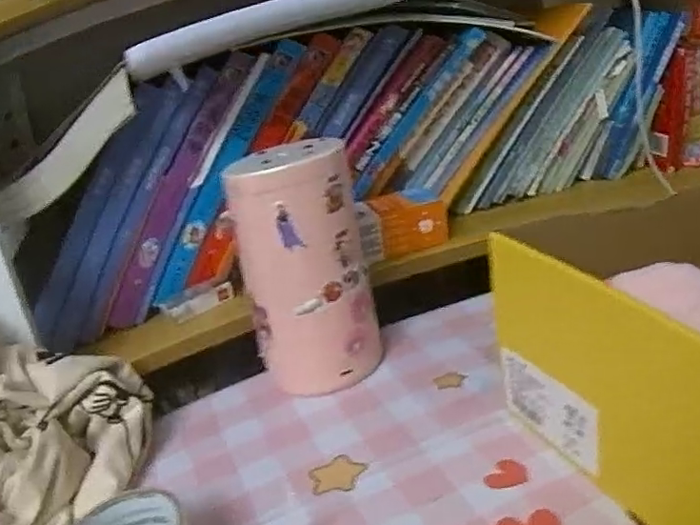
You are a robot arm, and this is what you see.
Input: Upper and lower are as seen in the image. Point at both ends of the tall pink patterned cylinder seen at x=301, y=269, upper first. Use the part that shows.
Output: x=281, y=146 and x=327, y=392
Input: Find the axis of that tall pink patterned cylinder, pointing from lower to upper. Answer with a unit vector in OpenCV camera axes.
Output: [-0.17, -0.93, -0.33]
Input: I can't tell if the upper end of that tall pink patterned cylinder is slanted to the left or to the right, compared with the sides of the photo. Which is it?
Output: to the left
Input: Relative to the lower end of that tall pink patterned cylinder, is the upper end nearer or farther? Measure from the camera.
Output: nearer
